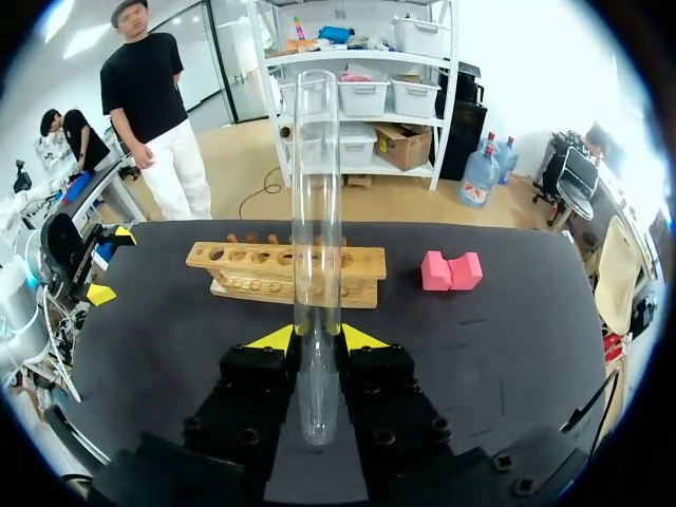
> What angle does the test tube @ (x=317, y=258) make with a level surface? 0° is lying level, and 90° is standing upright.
38°.
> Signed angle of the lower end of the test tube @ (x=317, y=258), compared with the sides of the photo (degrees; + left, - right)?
0
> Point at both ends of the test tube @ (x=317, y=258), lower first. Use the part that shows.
(x=320, y=445) and (x=318, y=71)
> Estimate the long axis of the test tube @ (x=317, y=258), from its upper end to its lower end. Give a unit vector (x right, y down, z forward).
x=0.00, y=1.00, z=0.03
